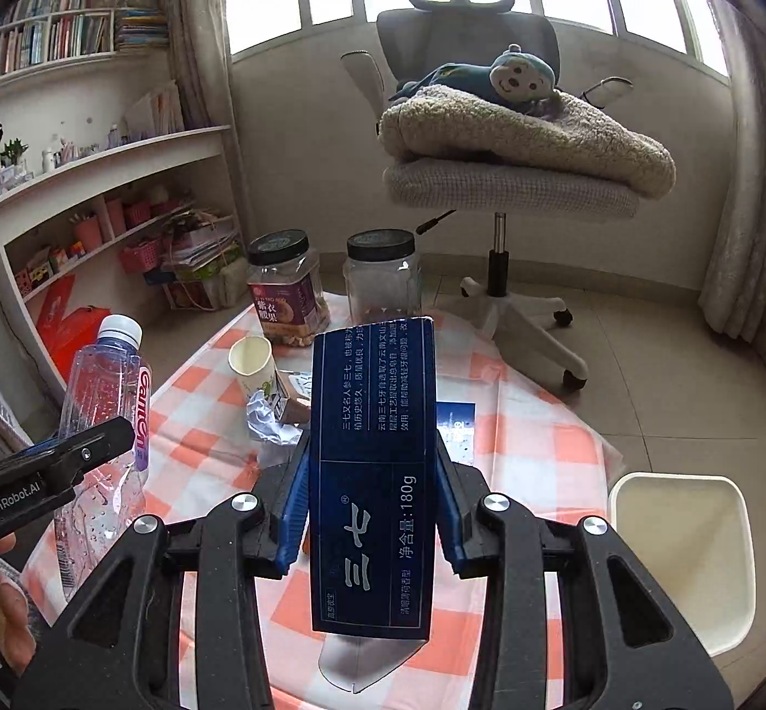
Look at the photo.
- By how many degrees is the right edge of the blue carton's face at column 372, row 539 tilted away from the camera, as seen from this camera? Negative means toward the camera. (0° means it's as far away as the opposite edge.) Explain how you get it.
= Normal (right, down, forward): [-0.17, -0.22, -0.96]
Result: -12
